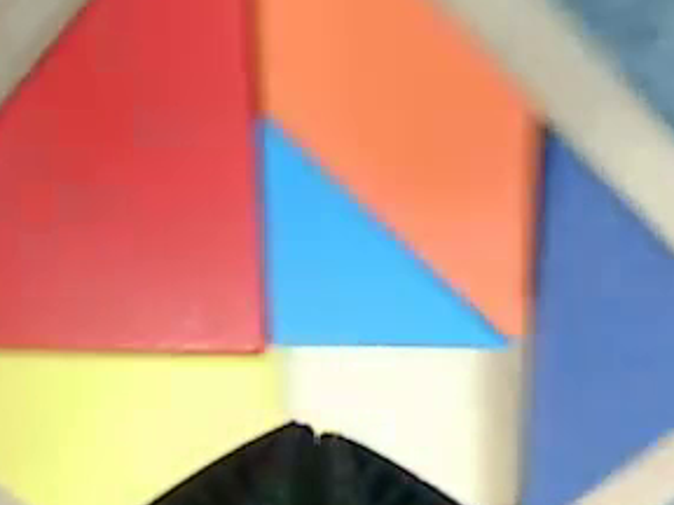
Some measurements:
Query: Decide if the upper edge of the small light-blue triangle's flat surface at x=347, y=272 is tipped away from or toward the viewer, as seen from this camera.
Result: Toward the viewer.
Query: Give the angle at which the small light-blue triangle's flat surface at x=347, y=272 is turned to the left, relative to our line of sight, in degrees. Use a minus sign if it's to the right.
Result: 5
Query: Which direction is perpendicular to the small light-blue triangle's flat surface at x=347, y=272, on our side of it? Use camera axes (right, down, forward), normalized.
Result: x=-0.08, y=0.45, z=-0.89
